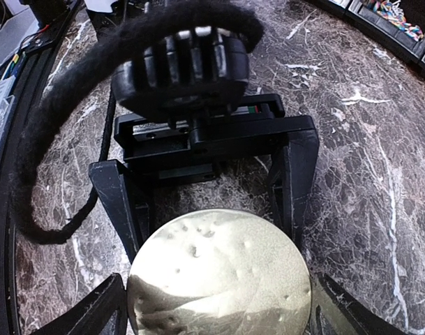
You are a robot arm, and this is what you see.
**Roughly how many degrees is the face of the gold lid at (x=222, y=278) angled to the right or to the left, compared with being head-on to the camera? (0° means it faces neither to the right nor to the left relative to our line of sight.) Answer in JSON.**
{"direction": "none", "degrees": 0}

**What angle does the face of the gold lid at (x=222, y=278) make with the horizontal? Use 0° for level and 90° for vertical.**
3 degrees.

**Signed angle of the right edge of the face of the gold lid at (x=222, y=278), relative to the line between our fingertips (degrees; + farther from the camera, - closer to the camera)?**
-1

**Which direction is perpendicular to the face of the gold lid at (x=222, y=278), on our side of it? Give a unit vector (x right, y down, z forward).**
[-0.04, -0.46, -0.89]

